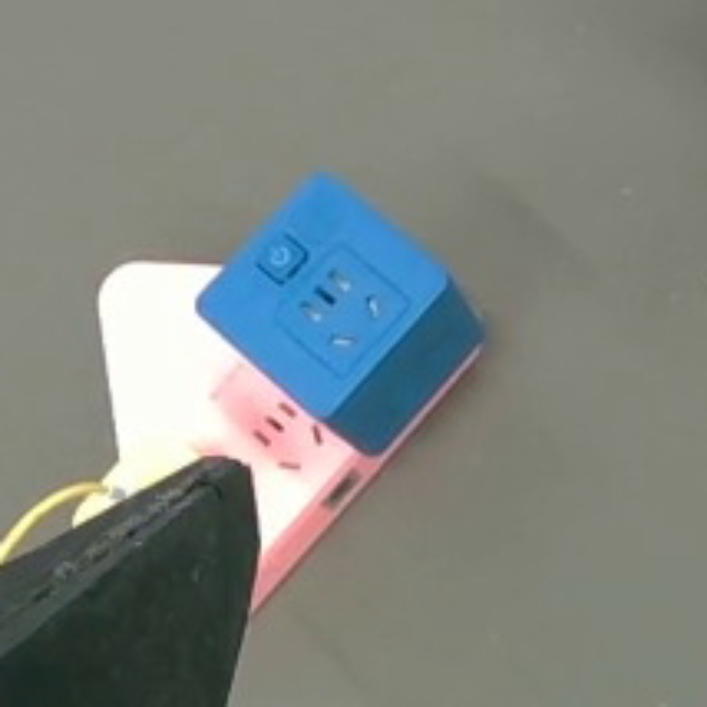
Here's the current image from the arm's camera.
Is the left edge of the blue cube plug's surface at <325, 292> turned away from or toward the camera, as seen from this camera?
away

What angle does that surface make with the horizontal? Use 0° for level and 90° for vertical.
12°

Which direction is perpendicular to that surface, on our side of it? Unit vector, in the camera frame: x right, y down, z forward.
(-0.28, -0.26, -0.92)

